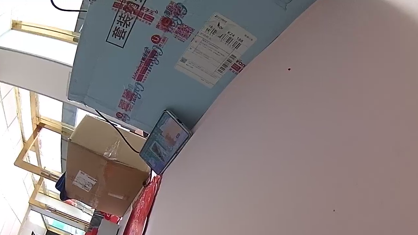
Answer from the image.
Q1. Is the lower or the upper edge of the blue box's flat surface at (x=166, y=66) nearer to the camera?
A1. the upper edge

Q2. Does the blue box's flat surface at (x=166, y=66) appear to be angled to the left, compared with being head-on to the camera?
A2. yes

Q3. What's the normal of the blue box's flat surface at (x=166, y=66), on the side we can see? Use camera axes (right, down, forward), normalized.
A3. [-0.17, 0.60, -0.78]

